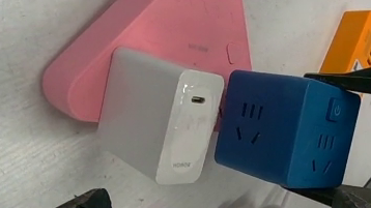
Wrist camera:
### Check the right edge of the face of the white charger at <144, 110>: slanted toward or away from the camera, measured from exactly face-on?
toward

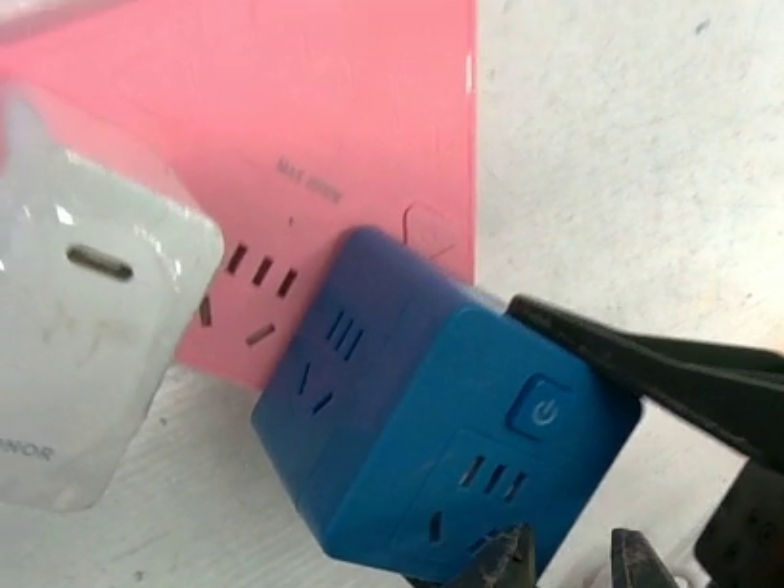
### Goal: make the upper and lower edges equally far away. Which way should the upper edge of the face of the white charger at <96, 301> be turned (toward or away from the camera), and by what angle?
turn it away from the camera by 17°

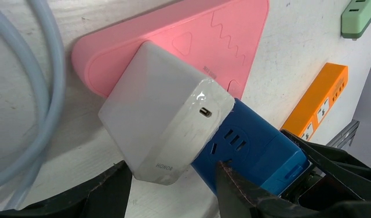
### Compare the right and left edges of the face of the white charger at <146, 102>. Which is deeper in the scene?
left

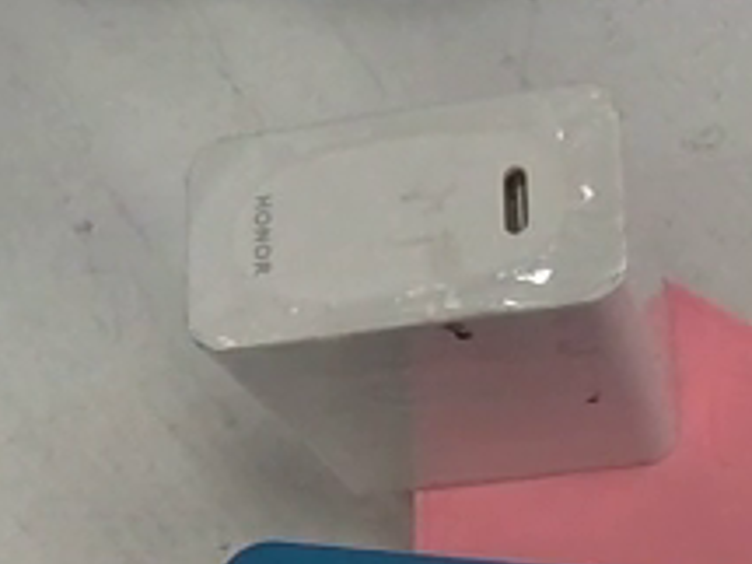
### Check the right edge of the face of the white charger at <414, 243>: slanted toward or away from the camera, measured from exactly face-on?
toward

